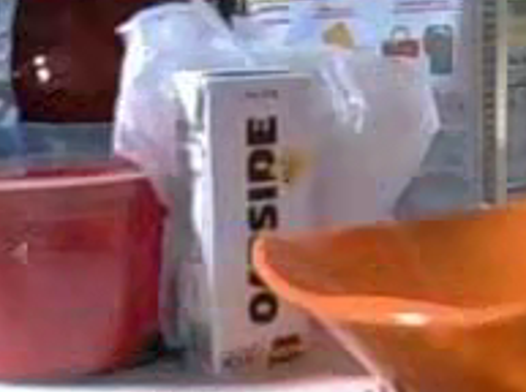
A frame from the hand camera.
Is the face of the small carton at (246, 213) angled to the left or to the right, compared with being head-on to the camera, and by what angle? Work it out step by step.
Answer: Normal (right, down, forward): (0.41, 0.17, -0.90)
Result: 24° right
